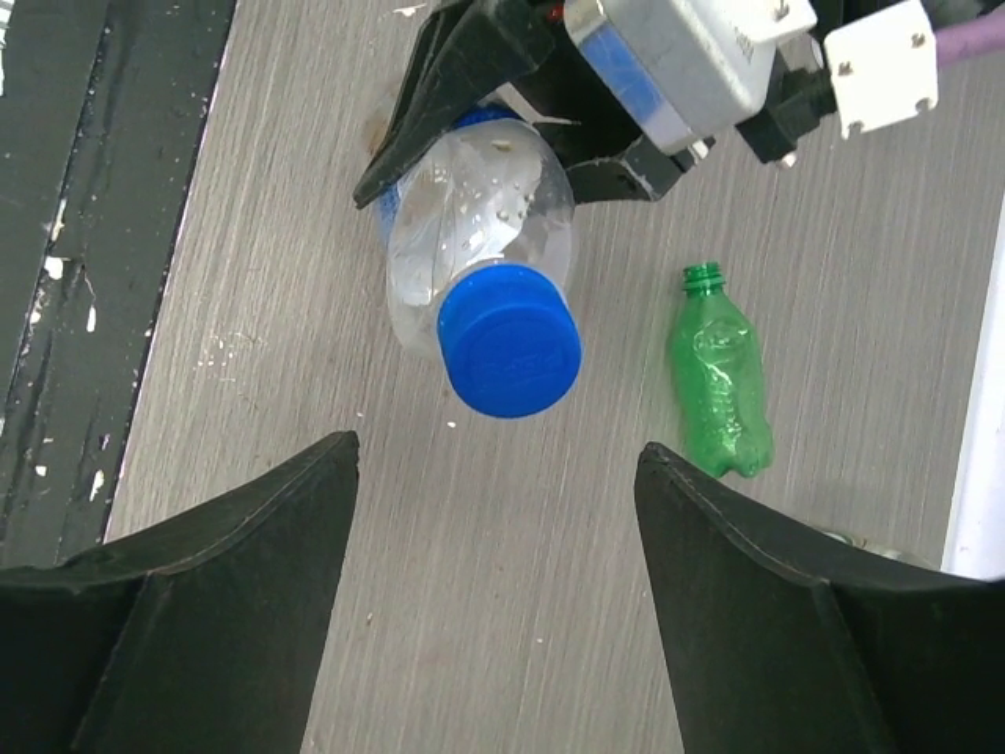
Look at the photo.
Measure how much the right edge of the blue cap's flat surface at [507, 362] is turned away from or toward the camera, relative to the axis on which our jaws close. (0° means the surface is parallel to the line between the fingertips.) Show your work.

Normal (right, down, forward): [0.01, 0.43, -0.90]
Line between the fingertips: [1.00, 0.01, 0.00]
Result: Away from the camera by 1 degree

